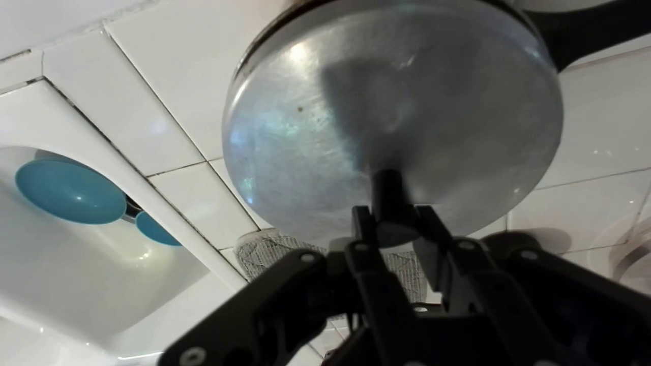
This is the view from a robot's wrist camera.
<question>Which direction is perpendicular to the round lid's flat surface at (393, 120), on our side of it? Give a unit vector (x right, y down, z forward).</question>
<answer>[-0.03, 0.72, -0.69]</answer>
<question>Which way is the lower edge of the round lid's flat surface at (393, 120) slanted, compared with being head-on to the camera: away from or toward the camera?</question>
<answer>Away</answer>
